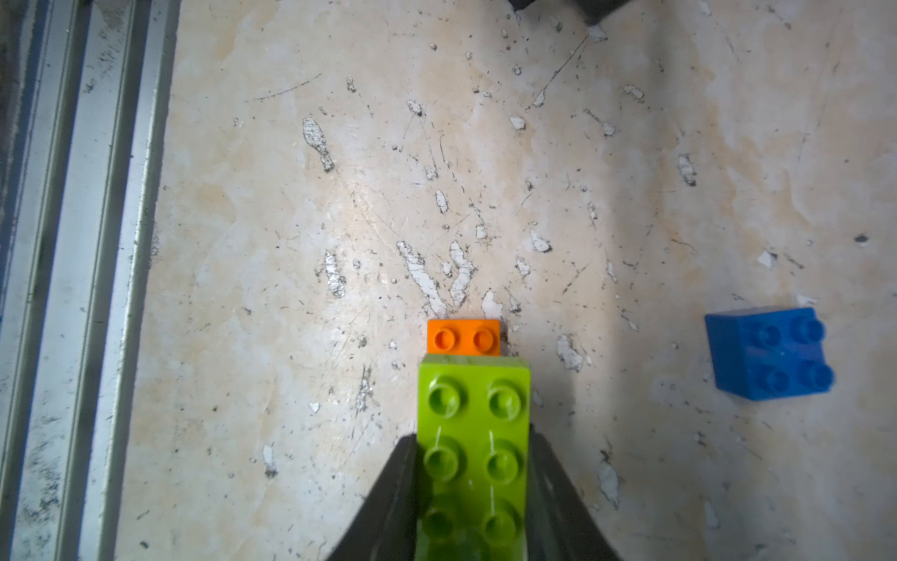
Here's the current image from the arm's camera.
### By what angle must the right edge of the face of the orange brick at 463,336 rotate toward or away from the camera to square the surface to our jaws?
turn it 4 deg away from the camera

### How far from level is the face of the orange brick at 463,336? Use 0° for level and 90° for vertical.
3 deg

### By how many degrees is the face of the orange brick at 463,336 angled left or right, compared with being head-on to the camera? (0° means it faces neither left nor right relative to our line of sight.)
4 deg left

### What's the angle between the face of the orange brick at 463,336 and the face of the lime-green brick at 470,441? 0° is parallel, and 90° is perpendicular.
2 deg

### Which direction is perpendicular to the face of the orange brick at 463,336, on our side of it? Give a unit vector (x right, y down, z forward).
x=-0.11, y=-0.11, z=-0.99

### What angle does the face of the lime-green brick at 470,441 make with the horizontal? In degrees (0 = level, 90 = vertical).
3 deg

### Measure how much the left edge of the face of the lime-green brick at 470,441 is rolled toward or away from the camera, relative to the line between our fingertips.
4 deg away from the camera

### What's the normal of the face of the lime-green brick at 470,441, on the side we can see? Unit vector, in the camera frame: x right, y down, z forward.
x=-0.12, y=-0.08, z=-0.99

